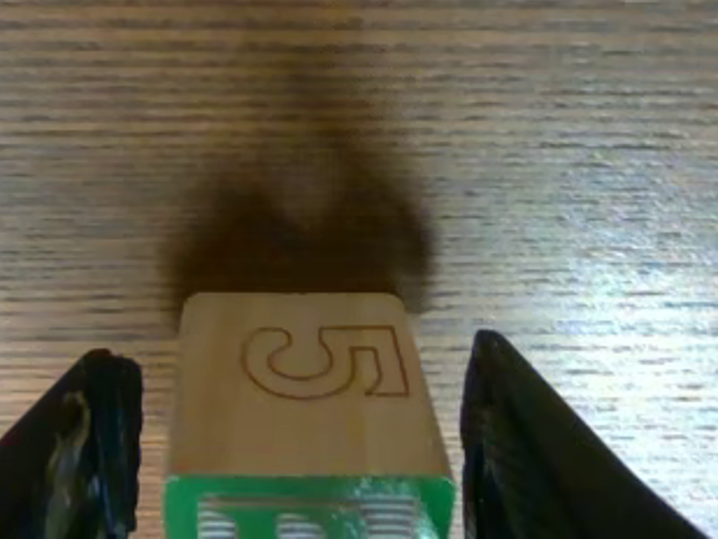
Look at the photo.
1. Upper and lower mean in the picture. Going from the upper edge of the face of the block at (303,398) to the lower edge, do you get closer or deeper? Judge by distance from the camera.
closer
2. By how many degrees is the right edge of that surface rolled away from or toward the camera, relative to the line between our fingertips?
0°
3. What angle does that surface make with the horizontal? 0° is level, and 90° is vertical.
86°
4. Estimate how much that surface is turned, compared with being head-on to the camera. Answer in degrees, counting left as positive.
-3
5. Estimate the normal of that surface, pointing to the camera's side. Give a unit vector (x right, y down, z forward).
x=0.08, y=-0.78, z=-0.62
